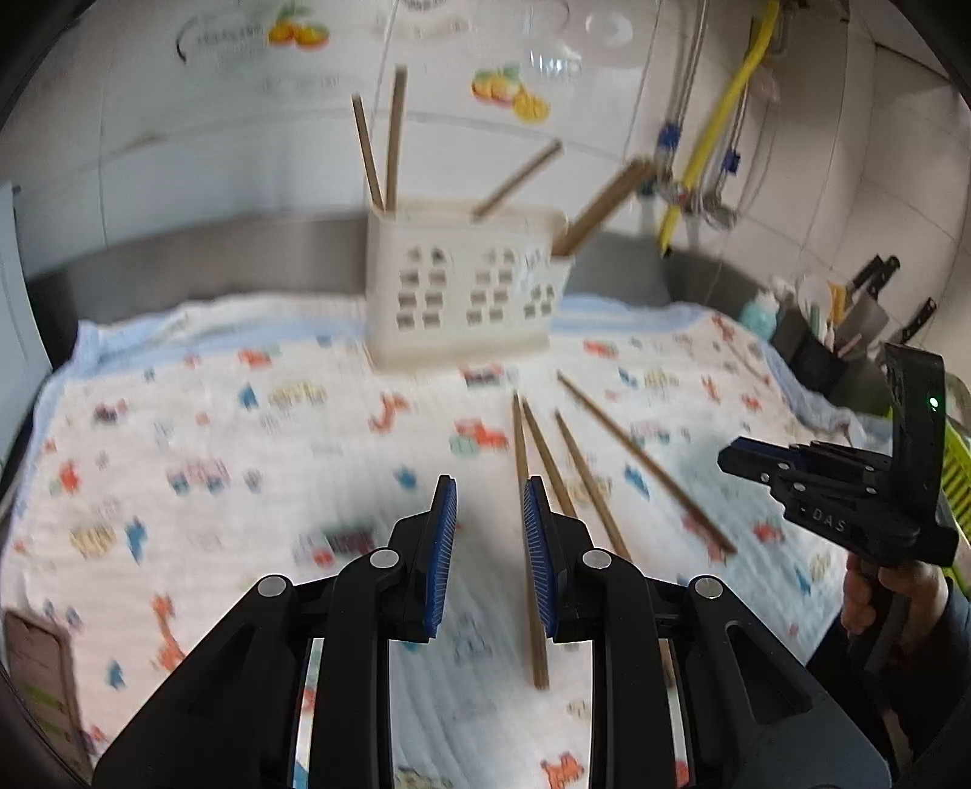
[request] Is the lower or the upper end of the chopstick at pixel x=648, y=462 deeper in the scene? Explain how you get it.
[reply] Ends: lower x=734, y=554; upper x=556, y=373
Axis, upper to lower (right, down, forward): (0.54, 0.62, -0.57)
Result: upper
